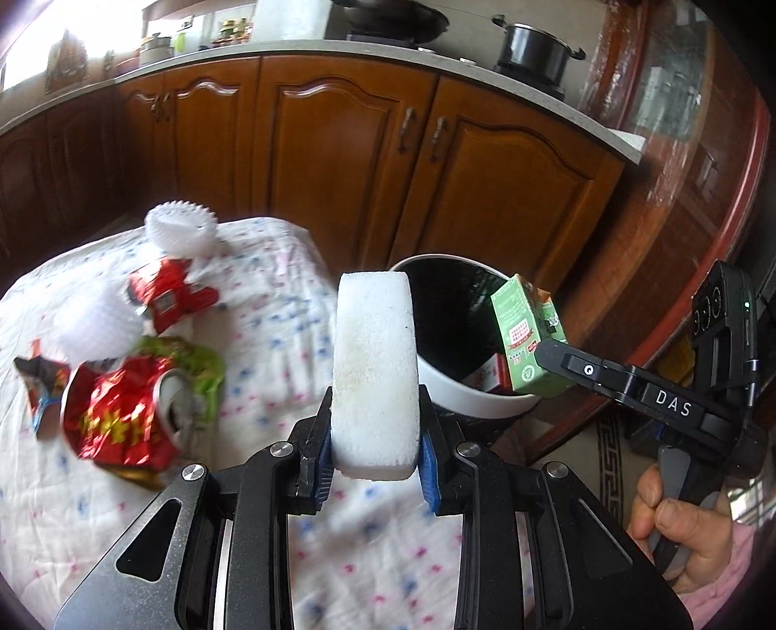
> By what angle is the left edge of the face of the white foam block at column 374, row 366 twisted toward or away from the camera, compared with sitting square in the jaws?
away by 3 degrees
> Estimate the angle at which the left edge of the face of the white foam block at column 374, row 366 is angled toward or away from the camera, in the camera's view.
away by 2 degrees
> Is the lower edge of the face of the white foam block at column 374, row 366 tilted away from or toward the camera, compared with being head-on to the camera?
toward
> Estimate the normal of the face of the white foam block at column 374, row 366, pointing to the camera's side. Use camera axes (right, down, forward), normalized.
x=0.00, y=-0.60, z=-0.80
